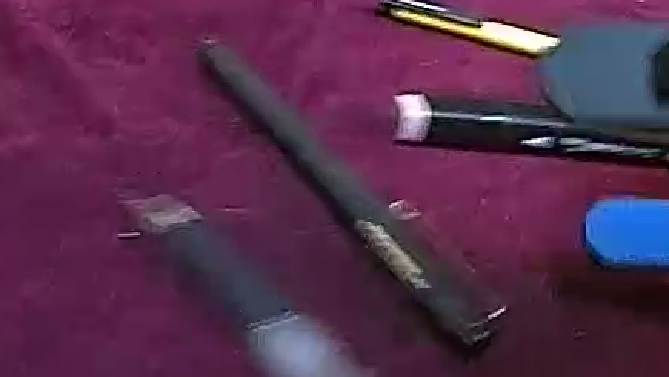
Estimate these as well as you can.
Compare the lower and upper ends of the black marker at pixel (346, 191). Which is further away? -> The upper end.
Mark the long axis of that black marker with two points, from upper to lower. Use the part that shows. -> (198, 47) and (489, 341)
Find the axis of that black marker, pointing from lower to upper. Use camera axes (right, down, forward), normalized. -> x=-0.57, y=-0.58, z=0.58
